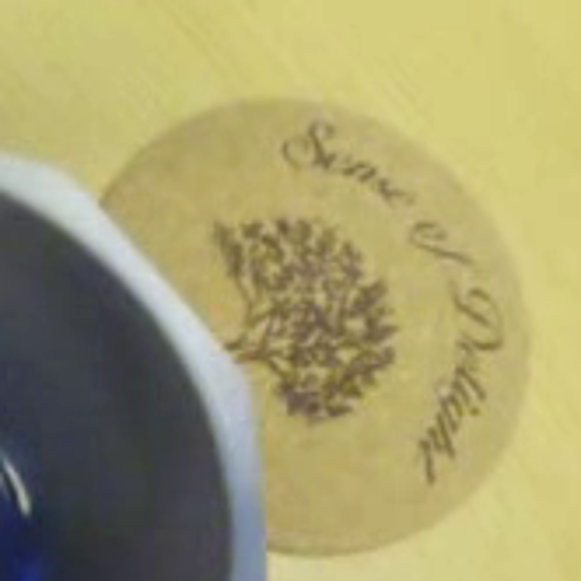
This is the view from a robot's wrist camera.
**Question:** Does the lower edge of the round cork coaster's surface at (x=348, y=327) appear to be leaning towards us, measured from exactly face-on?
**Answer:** yep

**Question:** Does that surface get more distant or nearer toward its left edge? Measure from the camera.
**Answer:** nearer

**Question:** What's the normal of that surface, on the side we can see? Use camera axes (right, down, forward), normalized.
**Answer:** x=0.38, y=-0.28, z=-0.88

